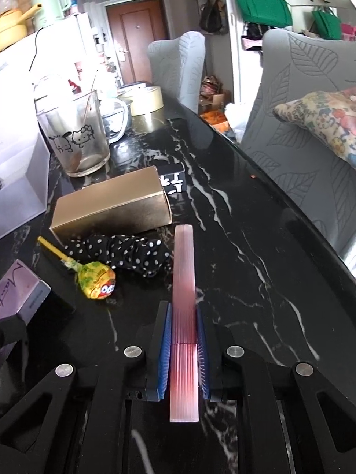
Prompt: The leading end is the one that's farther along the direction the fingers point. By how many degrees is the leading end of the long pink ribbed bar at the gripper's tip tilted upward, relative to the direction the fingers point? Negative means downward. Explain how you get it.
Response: Ends: upper (x=183, y=225); lower (x=185, y=421)
Axis, lower to upper (right, down, forward): (0.01, -0.72, 0.69)
Fingers: (0.02, -0.21, 0.98)
Result: 34

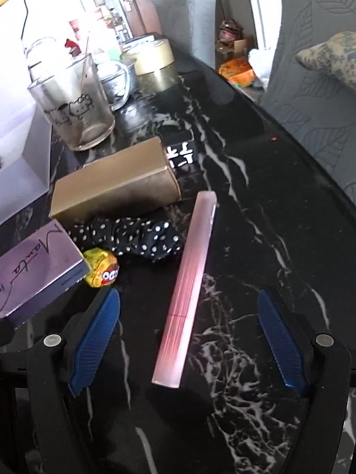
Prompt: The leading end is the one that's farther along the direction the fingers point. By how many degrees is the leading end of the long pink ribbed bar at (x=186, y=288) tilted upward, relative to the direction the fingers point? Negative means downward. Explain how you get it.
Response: Ends: upper (x=206, y=190); lower (x=165, y=386)
Axis, lower to upper (right, down, forward): (0.21, -0.85, 0.49)
Fingers: (0.04, -0.31, 0.95)
Result: 42

